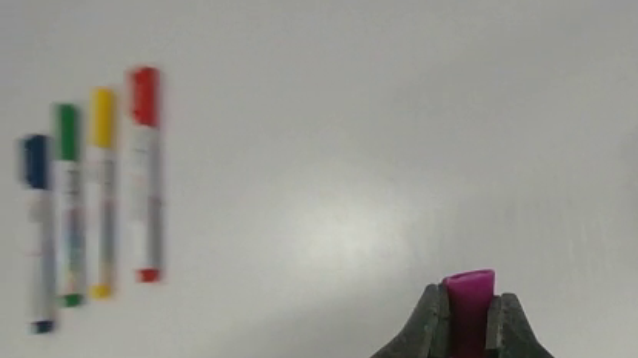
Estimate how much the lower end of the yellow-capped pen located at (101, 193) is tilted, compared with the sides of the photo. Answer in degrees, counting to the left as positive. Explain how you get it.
Ends: lower (103, 297); upper (101, 87)
Result: -1
